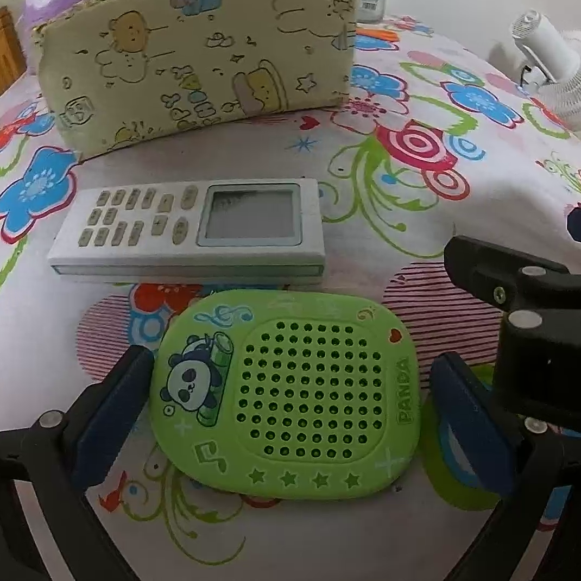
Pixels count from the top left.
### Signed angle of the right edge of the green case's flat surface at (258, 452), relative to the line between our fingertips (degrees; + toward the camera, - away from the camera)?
0

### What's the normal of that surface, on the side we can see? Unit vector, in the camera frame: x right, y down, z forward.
x=0.01, y=-0.49, z=-0.87

